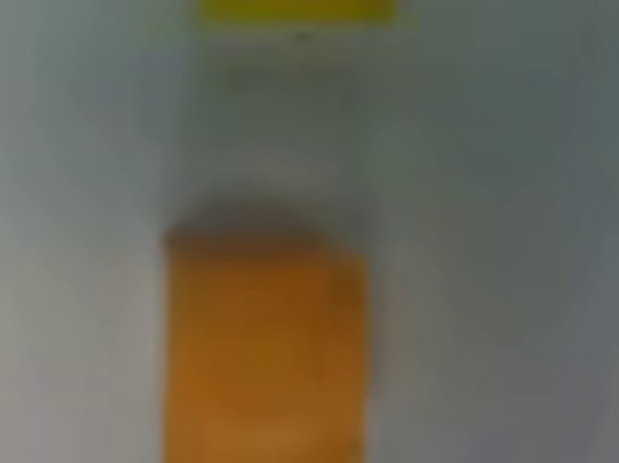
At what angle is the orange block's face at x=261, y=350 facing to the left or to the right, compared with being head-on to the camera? To the right by 9°.
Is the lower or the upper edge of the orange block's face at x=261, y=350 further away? The lower edge.
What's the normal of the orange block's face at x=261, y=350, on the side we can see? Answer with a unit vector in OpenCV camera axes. [0.19, 0.12, -0.98]
